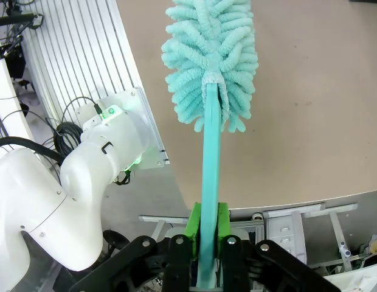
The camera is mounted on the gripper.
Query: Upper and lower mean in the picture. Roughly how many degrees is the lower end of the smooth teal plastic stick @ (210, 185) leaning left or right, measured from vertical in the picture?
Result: 3° left
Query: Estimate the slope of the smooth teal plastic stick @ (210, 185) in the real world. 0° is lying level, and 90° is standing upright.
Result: 33°
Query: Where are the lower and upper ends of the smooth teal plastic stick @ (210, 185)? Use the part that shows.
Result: (204, 288) and (213, 83)
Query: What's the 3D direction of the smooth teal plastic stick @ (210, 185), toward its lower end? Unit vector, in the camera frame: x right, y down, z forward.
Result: (-0.04, 1.00, -0.08)
